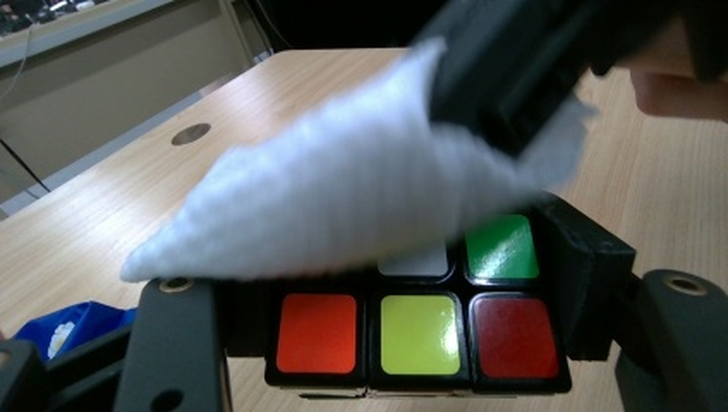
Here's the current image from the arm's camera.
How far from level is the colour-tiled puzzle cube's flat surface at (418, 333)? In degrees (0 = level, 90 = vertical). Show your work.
Normal (right, down, forward): (-0.02, -0.46, -0.89)
Up: (-0.23, -0.74, -0.63)
Result: 26 degrees
